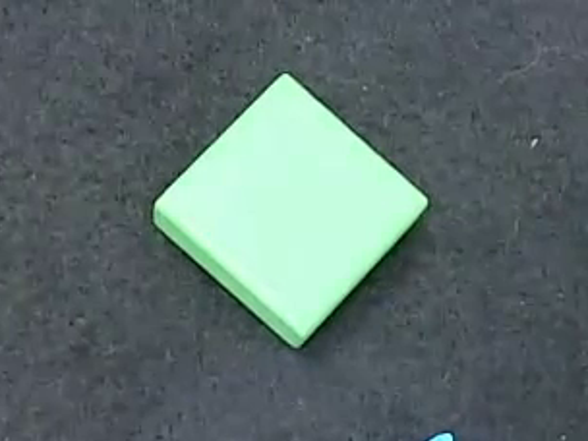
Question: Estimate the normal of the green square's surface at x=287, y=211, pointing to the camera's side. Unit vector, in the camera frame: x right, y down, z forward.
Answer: (0.17, -0.39, -0.90)

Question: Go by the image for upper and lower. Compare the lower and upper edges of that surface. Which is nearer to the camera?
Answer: The lower edge.

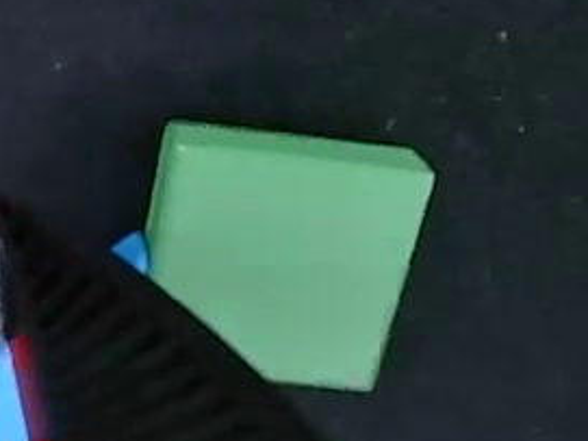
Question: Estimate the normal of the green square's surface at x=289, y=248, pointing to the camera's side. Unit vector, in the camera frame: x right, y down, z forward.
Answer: (0.25, 0.47, -0.84)

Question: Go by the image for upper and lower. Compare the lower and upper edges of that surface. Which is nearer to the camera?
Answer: The upper edge.

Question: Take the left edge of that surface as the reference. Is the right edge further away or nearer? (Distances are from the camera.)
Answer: Further away.

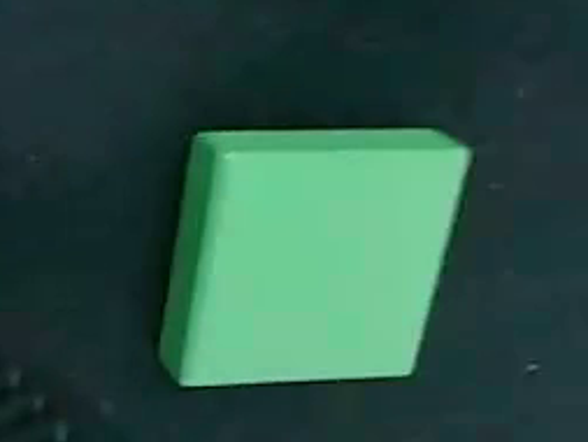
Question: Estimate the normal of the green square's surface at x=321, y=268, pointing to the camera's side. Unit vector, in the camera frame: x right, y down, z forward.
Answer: (0.47, 0.44, -0.76)

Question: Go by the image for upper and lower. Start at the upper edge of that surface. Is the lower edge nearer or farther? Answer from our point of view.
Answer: Farther.

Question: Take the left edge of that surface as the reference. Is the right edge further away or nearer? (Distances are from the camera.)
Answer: Further away.

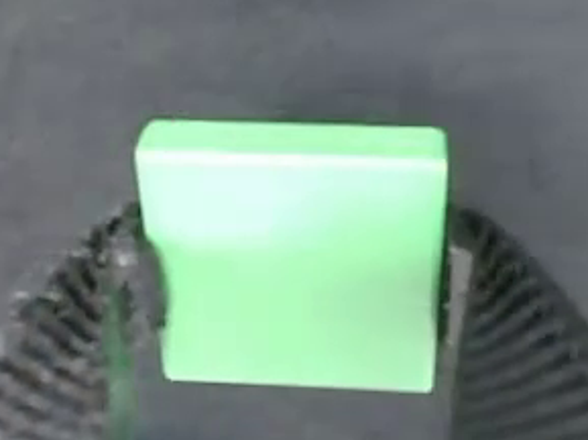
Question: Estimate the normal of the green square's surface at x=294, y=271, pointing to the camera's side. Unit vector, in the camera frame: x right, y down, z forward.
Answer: (-0.11, 0.52, -0.84)

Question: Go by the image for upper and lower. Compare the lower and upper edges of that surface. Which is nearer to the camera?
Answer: The upper edge.

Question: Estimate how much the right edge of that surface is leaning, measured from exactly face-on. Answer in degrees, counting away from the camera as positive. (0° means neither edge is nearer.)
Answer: -8

